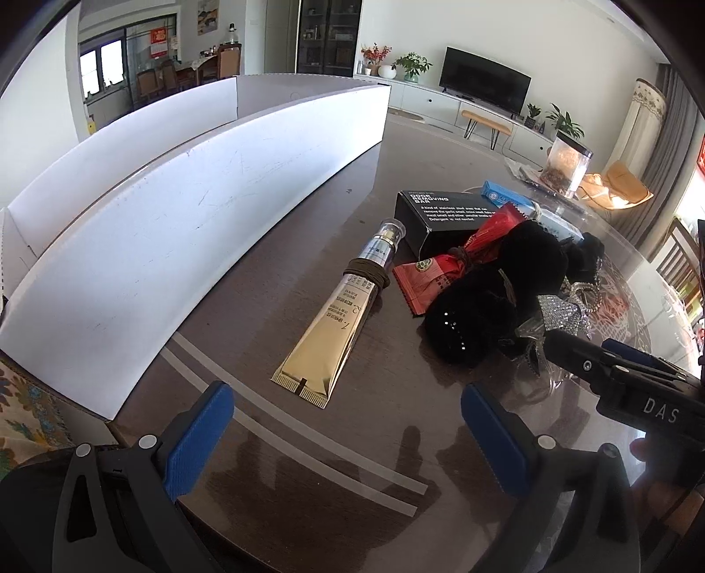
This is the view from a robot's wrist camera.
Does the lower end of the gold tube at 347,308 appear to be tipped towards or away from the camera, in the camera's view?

Towards the camera

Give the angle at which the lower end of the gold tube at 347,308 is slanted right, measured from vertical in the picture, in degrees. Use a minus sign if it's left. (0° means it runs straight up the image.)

-29

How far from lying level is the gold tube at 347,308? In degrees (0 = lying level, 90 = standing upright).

11°

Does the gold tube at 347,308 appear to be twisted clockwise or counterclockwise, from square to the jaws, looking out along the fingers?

Clockwise

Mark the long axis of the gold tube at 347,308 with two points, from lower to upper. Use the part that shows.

298,397 and 396,219

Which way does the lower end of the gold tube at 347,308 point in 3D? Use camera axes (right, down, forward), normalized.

[-0.44, 0.77, -0.46]

